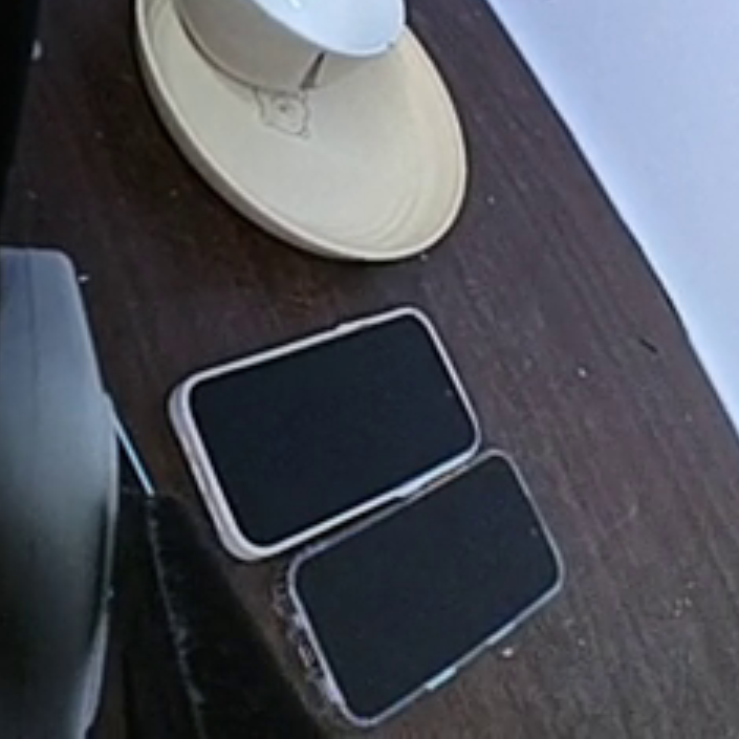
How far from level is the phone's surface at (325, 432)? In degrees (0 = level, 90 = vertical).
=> 1 degree
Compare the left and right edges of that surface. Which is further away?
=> the right edge
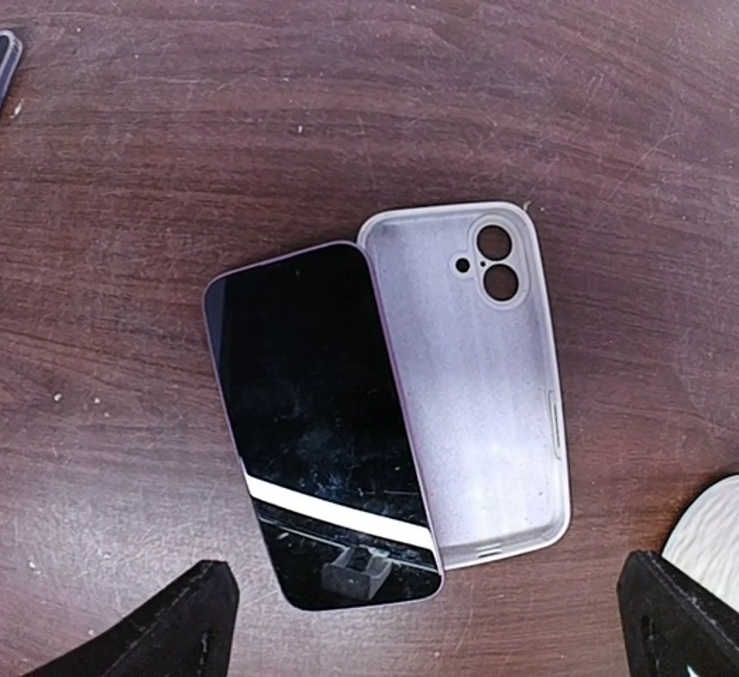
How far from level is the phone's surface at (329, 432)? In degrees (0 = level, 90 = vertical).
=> 11 degrees
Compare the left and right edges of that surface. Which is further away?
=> the left edge
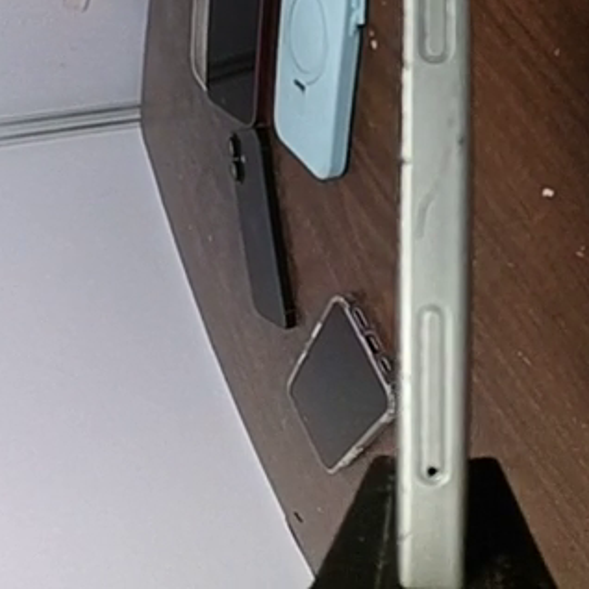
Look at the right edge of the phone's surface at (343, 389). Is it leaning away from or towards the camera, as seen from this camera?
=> towards
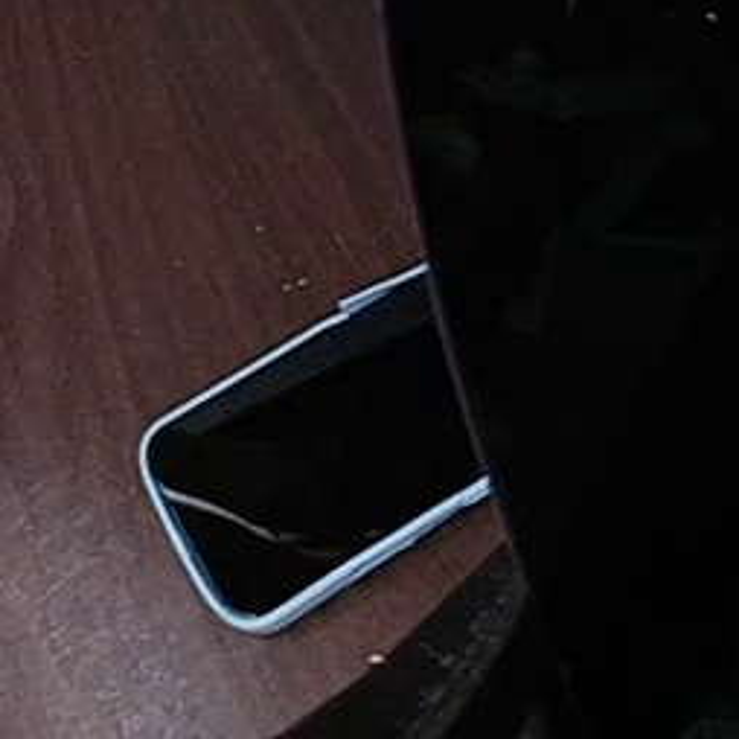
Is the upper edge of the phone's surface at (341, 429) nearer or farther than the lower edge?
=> farther
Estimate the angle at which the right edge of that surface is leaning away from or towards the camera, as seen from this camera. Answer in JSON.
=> {"direction": "towards", "degrees": 13}
